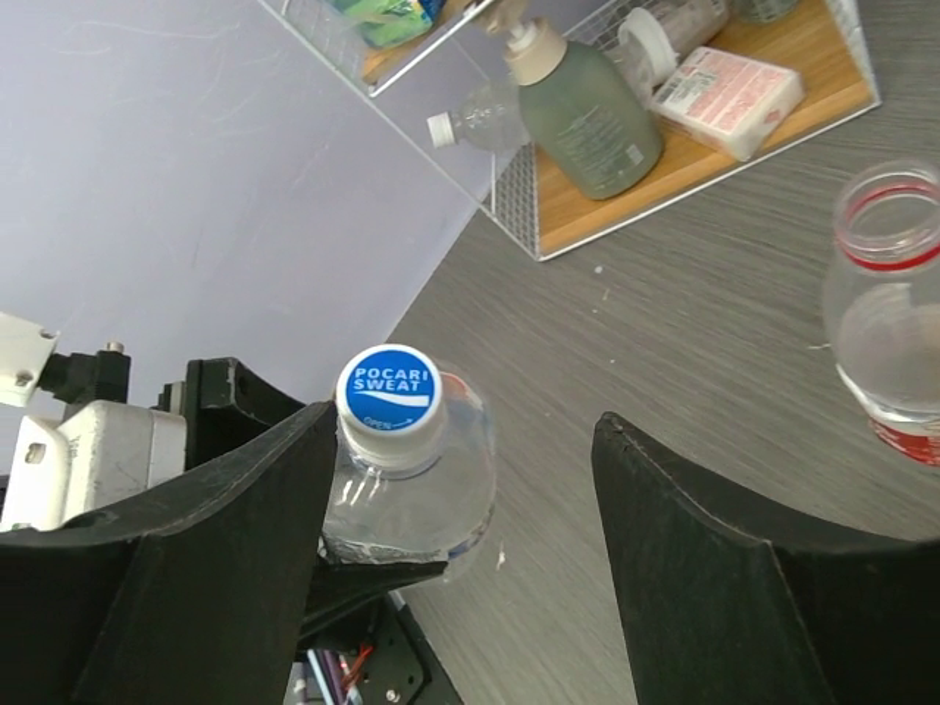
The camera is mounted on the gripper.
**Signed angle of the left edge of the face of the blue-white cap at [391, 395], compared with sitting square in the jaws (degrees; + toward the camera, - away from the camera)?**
1

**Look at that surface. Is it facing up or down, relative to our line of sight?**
up

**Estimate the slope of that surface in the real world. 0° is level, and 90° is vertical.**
41 deg

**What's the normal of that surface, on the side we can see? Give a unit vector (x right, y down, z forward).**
[0.02, -0.44, -0.90]

